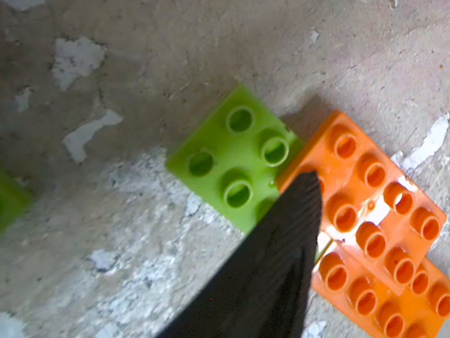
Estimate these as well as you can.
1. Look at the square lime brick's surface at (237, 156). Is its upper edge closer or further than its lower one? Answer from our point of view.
Closer
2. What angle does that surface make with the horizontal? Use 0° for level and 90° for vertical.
3 degrees
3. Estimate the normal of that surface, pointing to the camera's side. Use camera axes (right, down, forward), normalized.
(0.11, 0.25, -0.96)
